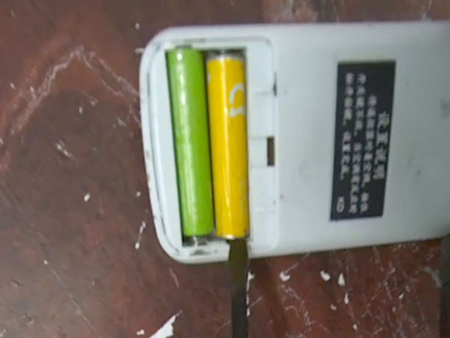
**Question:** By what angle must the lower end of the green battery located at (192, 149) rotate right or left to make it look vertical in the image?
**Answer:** turn it 4 degrees left

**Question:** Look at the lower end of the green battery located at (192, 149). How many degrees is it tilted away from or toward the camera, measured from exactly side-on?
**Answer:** 7 degrees toward

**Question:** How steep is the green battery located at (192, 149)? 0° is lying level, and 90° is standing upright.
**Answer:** 7 degrees

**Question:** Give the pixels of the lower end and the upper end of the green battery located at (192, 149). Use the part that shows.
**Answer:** (198, 237) and (186, 47)

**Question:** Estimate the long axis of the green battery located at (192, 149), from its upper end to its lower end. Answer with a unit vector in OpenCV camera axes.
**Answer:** (0.05, 1.00, -0.08)

